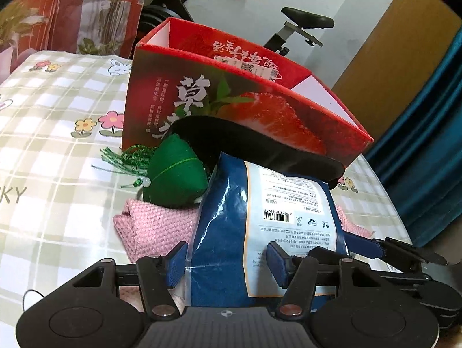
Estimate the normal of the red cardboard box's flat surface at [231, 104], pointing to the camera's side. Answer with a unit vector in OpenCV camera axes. (0.11, 0.73, -0.67)
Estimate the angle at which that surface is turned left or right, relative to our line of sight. Right by 7°.
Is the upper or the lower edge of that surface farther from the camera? The lower edge.
